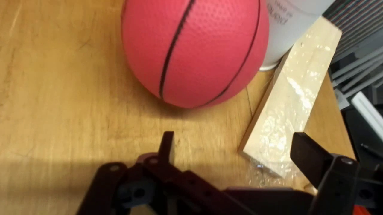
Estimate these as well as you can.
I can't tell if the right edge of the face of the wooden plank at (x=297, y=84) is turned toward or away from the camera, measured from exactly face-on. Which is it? away
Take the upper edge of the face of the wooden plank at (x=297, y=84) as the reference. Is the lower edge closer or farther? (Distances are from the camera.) closer
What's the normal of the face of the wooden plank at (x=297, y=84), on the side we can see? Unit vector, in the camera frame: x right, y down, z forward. x=0.23, y=-0.24, z=-0.94
